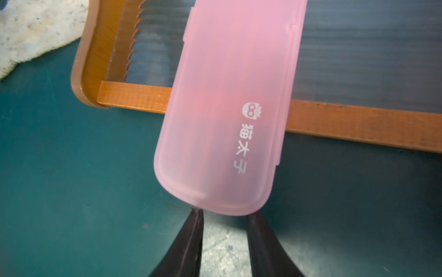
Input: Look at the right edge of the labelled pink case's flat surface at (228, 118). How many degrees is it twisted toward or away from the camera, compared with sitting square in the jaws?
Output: Toward by 10°.
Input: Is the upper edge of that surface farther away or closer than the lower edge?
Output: Farther away.
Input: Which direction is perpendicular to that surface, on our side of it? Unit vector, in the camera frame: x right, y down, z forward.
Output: (-0.17, -0.20, -0.97)
